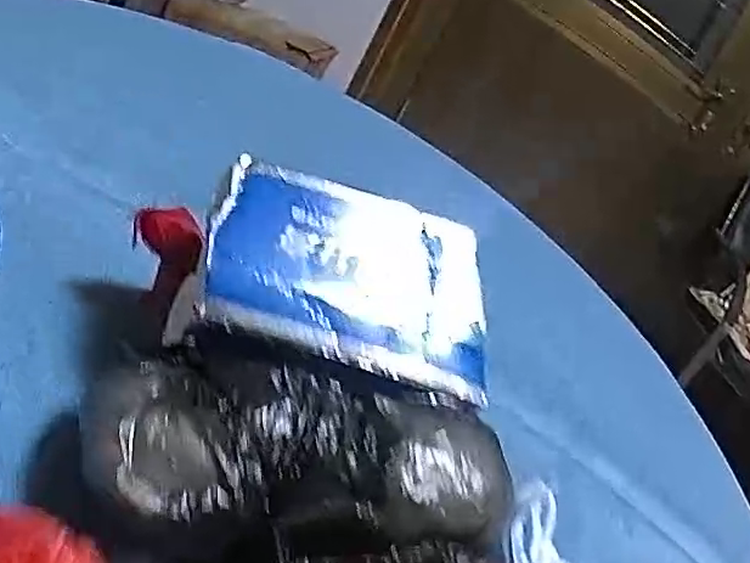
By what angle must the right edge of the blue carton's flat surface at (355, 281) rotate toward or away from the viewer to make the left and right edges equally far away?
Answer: turn it 30° toward the viewer
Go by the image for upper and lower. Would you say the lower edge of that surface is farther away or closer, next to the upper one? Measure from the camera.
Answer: closer
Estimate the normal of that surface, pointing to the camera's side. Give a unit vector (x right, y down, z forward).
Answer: x=0.47, y=-0.45, z=-0.76
